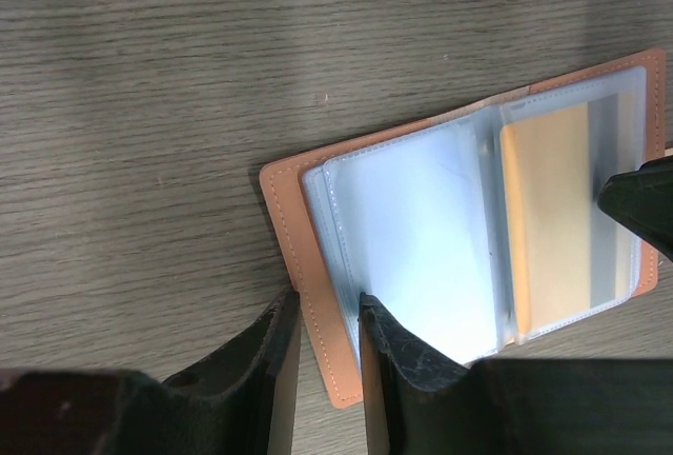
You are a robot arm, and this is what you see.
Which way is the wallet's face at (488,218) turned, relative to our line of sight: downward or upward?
downward
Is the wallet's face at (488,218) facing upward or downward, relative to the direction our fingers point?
upward
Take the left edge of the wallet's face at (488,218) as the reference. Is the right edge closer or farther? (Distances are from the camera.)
farther
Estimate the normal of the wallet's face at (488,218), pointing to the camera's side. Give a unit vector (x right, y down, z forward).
x=0.20, y=0.24, z=-0.95
